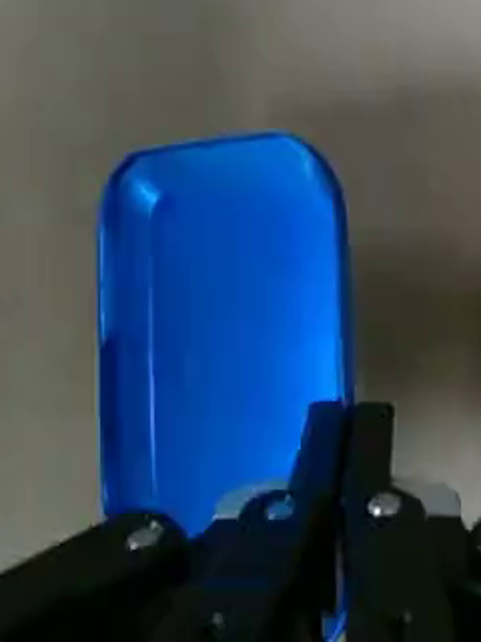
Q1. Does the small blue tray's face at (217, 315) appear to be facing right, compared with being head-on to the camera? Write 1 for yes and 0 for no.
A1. 0

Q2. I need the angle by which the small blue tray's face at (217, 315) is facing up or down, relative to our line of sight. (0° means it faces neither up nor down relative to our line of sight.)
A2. 6 deg down

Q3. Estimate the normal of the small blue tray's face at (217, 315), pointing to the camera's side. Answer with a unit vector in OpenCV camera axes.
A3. (-0.27, 0.11, -0.96)

